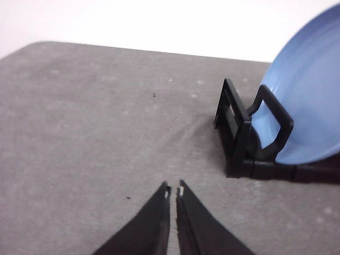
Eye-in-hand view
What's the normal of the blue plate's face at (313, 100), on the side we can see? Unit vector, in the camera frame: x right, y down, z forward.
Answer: [-0.91, -0.35, -0.22]
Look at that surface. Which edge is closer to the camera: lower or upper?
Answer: Lower
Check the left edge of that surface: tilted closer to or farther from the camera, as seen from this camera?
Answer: Farther
